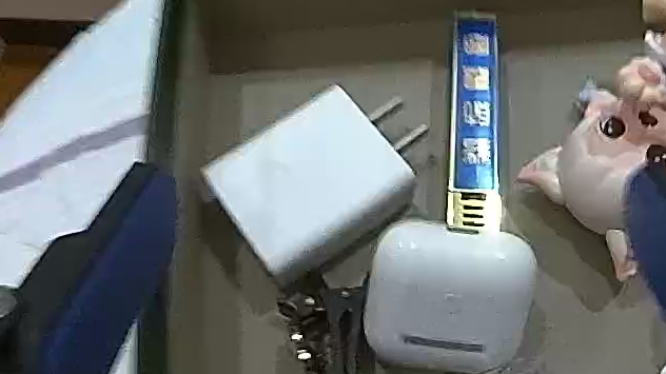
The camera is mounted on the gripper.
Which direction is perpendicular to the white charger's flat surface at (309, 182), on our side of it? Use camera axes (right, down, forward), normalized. x=-0.05, y=-0.33, z=-0.94
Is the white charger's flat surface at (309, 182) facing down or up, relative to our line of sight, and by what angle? Up by 20 degrees
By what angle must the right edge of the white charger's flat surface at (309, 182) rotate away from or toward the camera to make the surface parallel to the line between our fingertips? Turn it toward the camera by 1 degree
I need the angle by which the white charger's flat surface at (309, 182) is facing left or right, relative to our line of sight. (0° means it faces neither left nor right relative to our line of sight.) Left by 5 degrees
